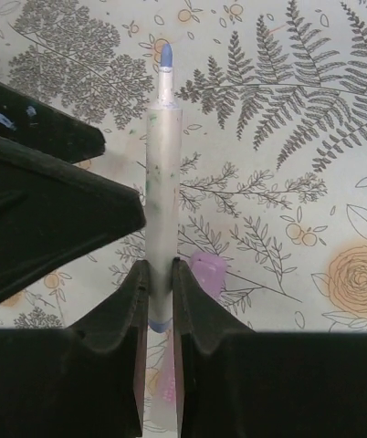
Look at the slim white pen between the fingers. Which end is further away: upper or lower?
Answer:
Lower.
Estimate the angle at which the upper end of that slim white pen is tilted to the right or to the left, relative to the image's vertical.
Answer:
2° right.
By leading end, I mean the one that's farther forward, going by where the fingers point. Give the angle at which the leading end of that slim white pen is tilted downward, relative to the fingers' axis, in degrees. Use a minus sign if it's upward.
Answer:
-58
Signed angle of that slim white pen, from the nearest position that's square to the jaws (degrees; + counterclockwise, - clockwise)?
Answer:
-2
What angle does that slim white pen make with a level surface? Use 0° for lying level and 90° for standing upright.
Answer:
15°.
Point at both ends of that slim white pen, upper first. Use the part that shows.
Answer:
column 167, row 44 and column 158, row 332
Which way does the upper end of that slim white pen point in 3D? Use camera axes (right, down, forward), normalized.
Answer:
x=0.05, y=-0.96, z=-0.29
